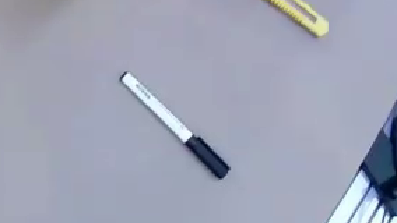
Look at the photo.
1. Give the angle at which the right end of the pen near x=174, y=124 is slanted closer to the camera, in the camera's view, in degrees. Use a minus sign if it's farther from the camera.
0
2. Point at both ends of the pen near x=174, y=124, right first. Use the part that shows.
x=225, y=175 and x=122, y=76
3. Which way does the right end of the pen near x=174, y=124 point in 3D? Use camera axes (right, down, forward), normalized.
(0.73, 0.68, 0.02)
